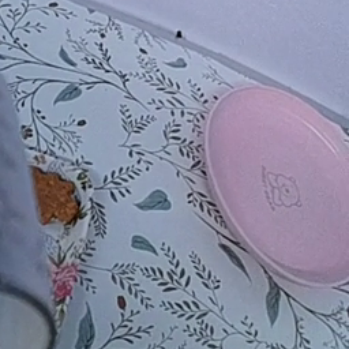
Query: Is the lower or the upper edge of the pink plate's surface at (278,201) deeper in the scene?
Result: Upper
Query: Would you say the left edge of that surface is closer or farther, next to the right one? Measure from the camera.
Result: Closer
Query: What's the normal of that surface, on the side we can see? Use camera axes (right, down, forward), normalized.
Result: x=0.44, y=-0.49, z=-0.75
